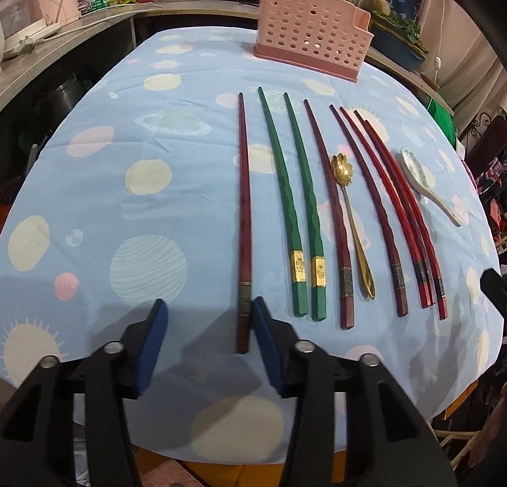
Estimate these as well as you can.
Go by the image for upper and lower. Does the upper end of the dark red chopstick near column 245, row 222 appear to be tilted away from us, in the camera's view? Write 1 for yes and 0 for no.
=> 1
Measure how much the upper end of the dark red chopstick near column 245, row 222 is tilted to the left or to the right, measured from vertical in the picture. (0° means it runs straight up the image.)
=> 0 degrees.
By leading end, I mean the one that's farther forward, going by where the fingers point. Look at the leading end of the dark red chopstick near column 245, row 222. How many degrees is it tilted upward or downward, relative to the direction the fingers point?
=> Up by 51 degrees.
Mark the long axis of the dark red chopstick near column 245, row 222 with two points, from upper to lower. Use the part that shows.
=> column 240, row 93 and column 242, row 353
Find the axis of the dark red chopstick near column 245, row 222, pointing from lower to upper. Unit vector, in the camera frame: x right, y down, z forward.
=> (-0.01, -0.92, 0.40)
